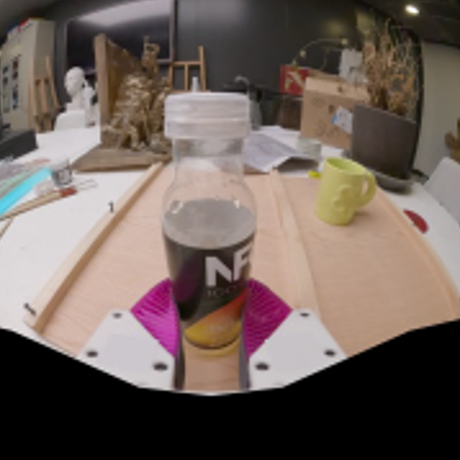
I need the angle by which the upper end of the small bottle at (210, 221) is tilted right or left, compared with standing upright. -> 2° left
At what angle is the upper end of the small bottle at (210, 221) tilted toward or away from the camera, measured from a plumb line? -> 13° away
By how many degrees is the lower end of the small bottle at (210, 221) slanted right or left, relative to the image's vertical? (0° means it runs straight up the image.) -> 1° right
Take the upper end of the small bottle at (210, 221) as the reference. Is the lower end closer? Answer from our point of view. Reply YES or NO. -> NO
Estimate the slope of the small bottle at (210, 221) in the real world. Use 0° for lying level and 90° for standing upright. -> 77°
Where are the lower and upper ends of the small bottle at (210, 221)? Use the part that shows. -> (212, 348) and (209, 92)
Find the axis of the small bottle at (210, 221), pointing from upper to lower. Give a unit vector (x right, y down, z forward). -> x=-0.02, y=0.91, z=0.41
